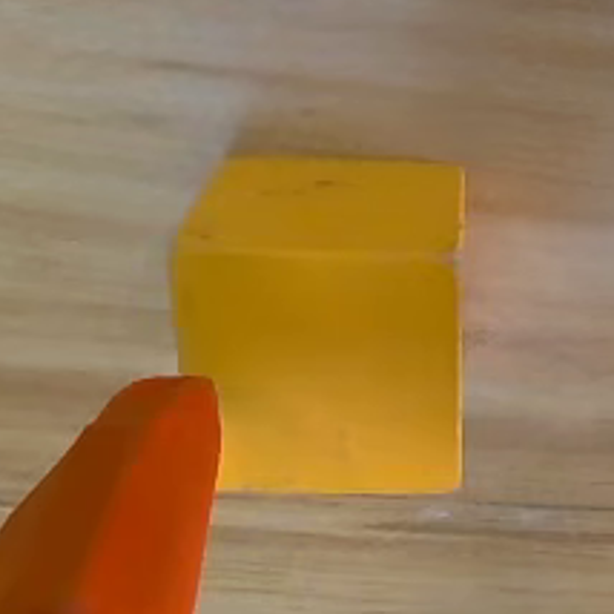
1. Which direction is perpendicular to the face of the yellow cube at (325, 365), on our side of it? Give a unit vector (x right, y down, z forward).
x=-0.15, y=0.42, z=-0.90
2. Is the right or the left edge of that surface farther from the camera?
the left edge
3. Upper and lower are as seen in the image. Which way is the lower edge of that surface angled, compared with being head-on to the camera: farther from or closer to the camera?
farther from the camera
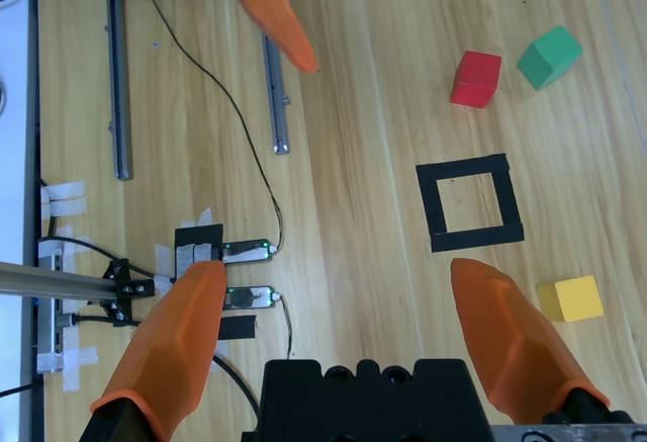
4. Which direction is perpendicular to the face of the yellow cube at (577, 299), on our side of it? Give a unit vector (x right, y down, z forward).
x=-0.03, y=-0.24, z=-0.97
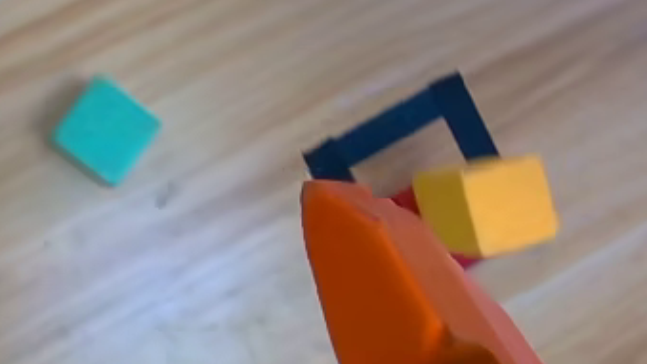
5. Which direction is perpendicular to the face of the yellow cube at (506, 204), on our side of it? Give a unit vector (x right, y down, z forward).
x=0.41, y=0.01, z=-0.91
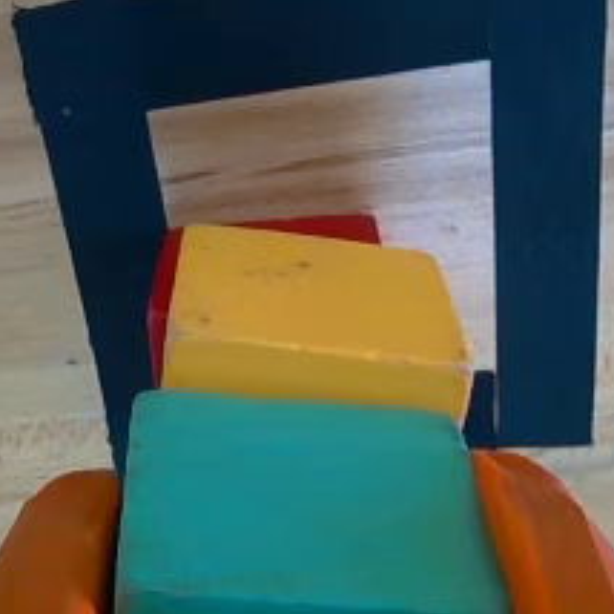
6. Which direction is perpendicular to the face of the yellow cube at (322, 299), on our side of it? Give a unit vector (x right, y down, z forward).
x=0.16, y=-0.87, z=-0.47
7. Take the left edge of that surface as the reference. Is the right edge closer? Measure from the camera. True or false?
false
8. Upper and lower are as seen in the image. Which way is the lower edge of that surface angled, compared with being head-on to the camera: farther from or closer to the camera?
closer to the camera
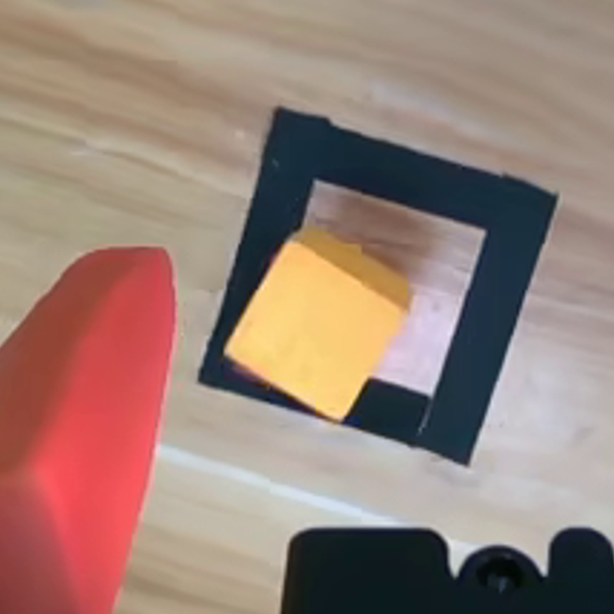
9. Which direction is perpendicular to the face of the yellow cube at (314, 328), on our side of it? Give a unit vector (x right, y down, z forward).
x=-0.18, y=0.18, z=-0.97
